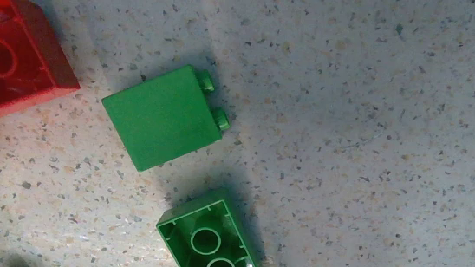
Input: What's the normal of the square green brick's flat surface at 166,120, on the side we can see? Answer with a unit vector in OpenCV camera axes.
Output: (-0.01, 0.11, -0.99)
